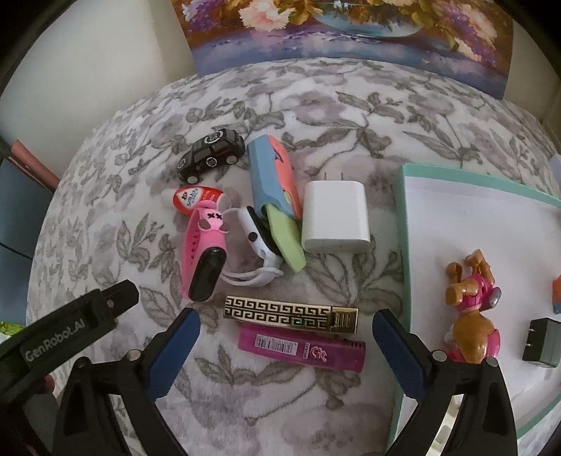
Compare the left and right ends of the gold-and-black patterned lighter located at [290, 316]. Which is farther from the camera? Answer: the left end
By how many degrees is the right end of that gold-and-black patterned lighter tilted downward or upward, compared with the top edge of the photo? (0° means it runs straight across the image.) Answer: 7° downward
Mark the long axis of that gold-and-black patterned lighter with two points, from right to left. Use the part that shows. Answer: [357, 322] and [224, 305]
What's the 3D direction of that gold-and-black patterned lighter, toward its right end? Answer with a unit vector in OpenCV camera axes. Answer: (0.97, 0.05, -0.23)
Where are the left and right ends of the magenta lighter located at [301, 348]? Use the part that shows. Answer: [239, 333] and [364, 358]
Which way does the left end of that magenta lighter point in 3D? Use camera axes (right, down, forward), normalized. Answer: (-0.96, -0.11, 0.27)
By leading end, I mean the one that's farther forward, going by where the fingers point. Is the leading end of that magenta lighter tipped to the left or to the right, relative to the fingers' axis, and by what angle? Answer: 74° to the left
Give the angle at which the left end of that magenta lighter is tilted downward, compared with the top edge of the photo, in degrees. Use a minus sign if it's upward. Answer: -11
